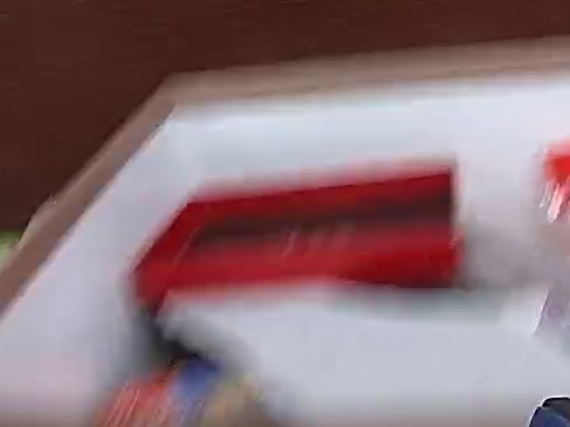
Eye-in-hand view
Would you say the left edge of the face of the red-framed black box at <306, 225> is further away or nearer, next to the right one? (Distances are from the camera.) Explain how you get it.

Normal (right, down, forward): x=-0.14, y=-0.91, z=-0.39
Result: further away

